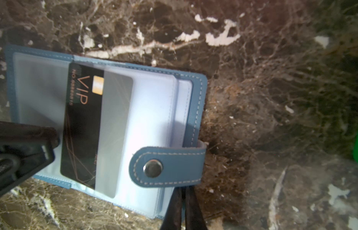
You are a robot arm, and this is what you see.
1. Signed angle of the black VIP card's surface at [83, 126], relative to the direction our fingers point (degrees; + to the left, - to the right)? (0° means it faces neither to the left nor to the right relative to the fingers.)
14
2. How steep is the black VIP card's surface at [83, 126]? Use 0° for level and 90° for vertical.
4°.
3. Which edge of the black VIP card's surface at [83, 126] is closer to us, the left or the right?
The right edge.
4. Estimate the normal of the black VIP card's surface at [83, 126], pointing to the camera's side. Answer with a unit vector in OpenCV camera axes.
(-0.25, 0.06, -0.97)
